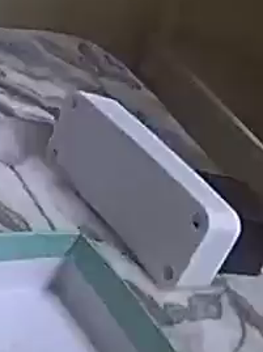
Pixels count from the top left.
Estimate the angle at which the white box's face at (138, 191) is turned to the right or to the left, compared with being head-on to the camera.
40 deg left
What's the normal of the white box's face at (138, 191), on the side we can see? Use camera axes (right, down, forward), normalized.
x=-0.65, y=-0.07, z=-0.75
